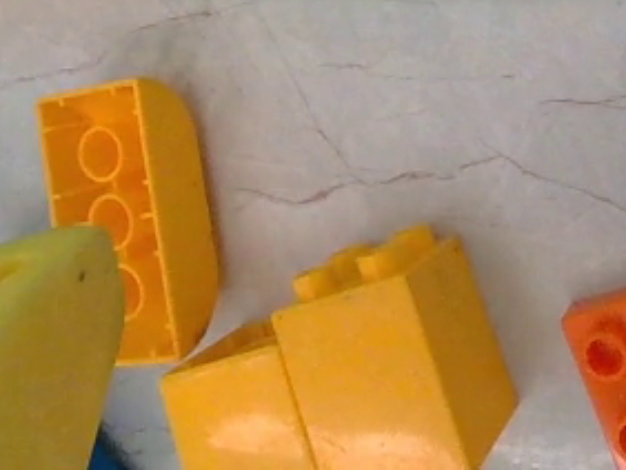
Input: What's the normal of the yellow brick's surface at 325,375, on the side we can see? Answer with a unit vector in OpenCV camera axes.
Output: (-0.48, 0.24, -0.85)
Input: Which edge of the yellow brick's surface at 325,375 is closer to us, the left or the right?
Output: Right
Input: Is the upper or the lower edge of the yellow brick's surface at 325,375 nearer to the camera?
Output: Upper
